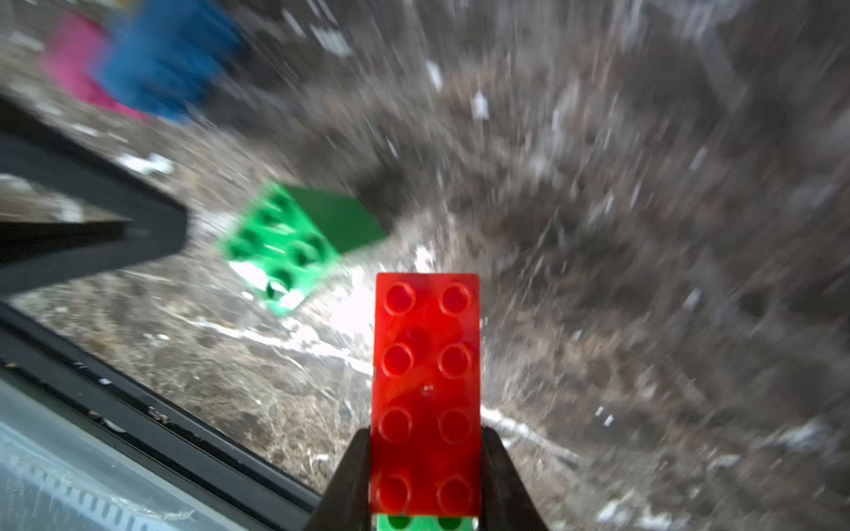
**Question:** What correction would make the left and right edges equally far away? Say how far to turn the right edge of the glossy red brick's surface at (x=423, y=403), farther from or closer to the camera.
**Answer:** Turn it 2° farther from the camera.

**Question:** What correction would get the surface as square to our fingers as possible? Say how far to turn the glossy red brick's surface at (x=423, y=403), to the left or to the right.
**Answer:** Turn it 3° to the right.

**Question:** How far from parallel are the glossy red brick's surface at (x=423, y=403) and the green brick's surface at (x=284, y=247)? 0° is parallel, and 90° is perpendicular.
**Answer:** 22°.

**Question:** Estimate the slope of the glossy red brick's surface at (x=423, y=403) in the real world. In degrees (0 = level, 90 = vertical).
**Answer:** 21°.

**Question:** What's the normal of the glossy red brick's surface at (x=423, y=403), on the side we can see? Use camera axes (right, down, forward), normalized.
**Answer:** [-0.03, -0.19, -0.98]

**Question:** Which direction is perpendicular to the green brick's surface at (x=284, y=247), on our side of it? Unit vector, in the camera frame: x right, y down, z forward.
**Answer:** [-0.05, 0.19, -0.98]

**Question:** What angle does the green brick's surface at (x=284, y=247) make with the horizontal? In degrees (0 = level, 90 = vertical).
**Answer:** 3°.

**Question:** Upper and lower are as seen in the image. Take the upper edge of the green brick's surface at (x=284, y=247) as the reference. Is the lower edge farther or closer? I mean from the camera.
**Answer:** Farther.

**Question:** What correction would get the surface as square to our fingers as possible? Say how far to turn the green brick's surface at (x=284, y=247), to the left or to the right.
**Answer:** Turn it 3° to the right.

